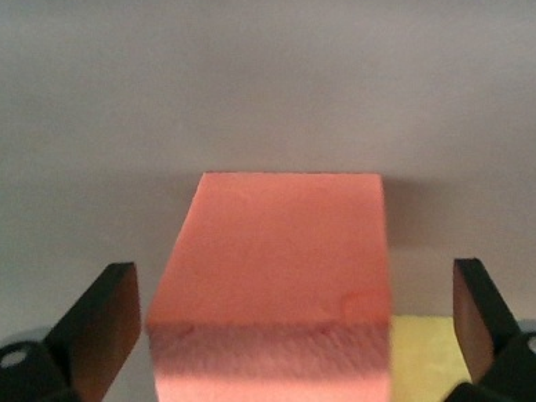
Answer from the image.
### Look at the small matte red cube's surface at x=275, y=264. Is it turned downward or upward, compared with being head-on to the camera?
up

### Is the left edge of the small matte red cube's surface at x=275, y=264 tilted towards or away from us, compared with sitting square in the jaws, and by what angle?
0 degrees

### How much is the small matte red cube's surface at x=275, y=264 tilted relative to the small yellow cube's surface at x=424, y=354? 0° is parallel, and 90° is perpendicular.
2 degrees

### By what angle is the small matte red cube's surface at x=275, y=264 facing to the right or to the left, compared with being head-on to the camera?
5 degrees left

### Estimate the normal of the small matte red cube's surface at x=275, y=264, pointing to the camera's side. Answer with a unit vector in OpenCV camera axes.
x=-0.06, y=-0.82, z=-0.57

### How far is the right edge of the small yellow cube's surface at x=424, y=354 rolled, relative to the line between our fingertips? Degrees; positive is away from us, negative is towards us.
1

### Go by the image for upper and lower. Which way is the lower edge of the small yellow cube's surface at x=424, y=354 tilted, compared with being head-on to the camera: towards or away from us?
towards

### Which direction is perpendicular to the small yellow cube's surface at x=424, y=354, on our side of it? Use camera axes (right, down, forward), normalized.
x=-0.05, y=-0.84, z=-0.54

